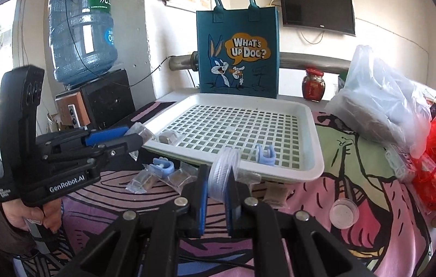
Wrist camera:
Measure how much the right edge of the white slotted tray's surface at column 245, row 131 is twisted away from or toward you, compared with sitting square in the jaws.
toward by 4°

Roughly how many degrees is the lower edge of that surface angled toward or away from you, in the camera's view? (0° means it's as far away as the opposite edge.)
toward by 60°

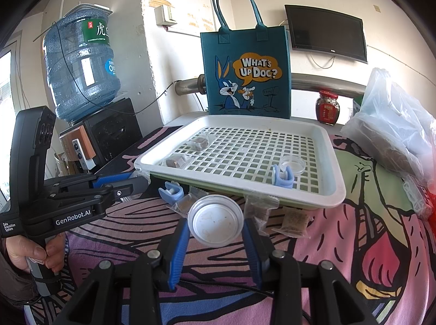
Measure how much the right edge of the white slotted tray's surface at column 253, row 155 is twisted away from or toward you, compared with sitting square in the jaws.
toward by 7°

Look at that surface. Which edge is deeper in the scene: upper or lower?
upper

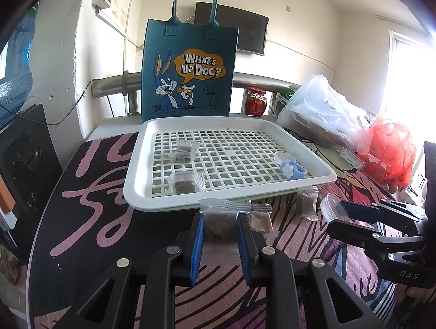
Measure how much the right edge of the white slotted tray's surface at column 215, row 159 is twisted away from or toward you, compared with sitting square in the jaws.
away by 6°

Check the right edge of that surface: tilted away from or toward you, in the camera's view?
away

